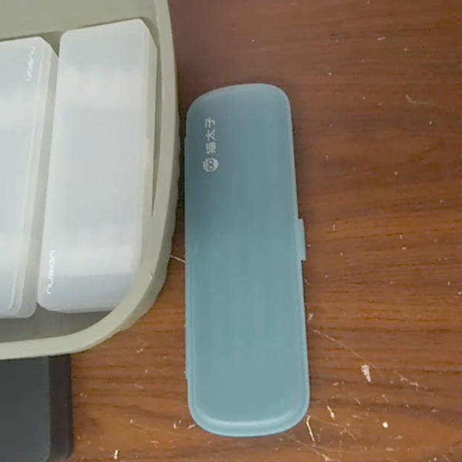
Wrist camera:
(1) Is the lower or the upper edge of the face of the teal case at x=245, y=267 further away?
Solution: The upper edge
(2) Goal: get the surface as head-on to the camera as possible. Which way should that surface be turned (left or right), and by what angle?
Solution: Turn it right by 7°
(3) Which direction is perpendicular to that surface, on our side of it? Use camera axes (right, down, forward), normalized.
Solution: x=-0.14, y=-0.31, z=-0.94
